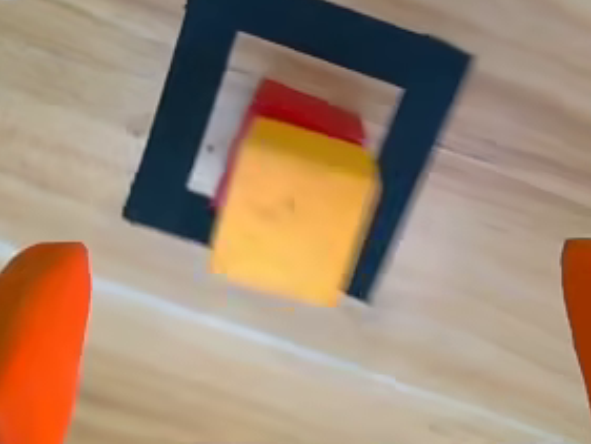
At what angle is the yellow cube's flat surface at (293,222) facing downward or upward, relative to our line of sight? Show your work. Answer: Normal (right, down, forward): [-0.04, 0.30, -0.95]
Result: 18° down.
